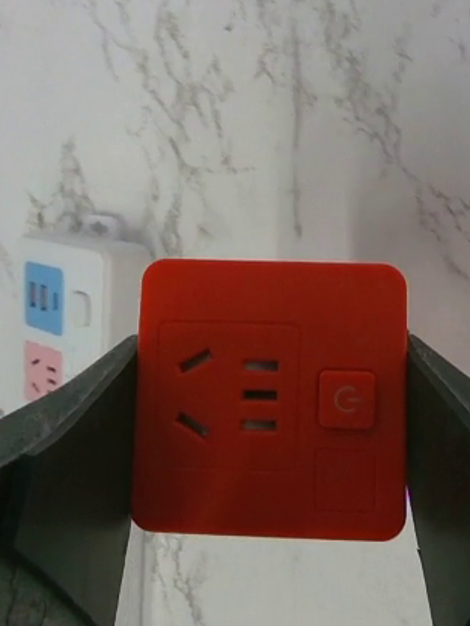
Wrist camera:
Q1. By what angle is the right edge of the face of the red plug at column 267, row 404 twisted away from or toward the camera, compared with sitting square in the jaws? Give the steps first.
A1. Normal (right, down, forward): [-0.09, -0.03, -0.99]
Line between the fingertips: [1.00, 0.00, -0.07]
Result: toward by 1°

